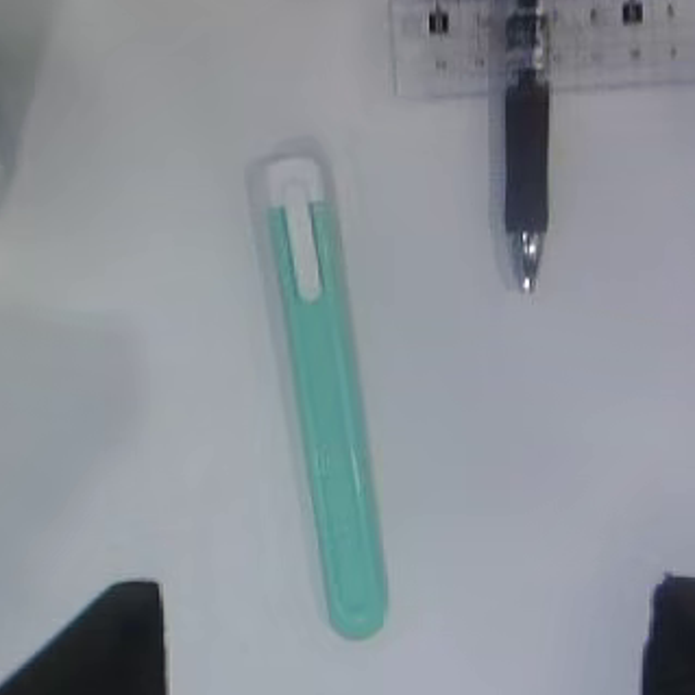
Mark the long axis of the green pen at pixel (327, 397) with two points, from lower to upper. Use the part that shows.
(364, 639) and (291, 157)
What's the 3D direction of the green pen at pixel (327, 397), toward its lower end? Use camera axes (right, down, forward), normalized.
x=0.15, y=0.99, z=-0.02
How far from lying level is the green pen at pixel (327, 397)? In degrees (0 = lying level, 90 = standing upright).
1 degree
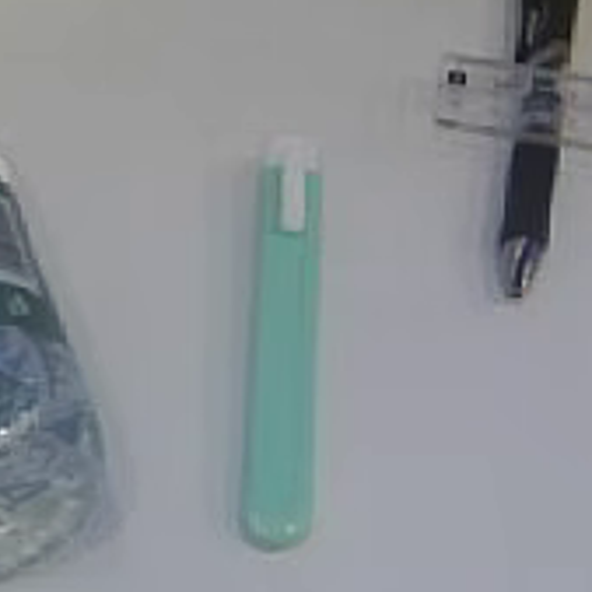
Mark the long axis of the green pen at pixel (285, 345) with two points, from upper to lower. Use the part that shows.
(292, 138) and (279, 549)
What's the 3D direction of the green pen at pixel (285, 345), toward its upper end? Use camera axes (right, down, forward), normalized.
x=0.01, y=-0.73, z=0.68
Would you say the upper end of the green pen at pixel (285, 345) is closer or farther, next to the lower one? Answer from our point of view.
Farther
